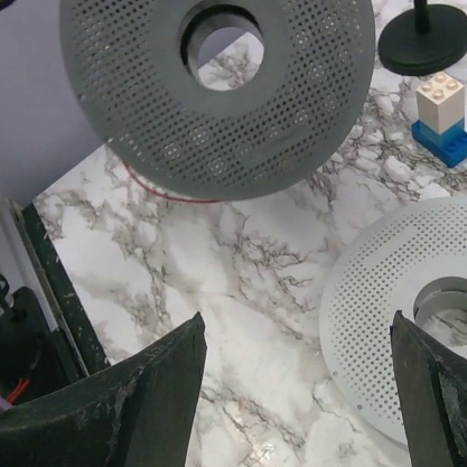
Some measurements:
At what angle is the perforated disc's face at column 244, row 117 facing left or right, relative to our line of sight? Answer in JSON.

{"direction": "left", "degrees": 6}

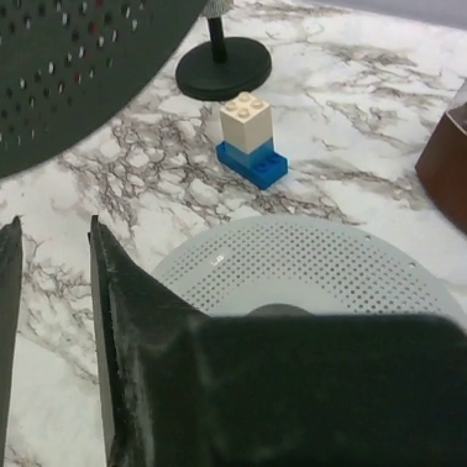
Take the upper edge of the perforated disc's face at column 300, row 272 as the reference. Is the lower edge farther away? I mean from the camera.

no

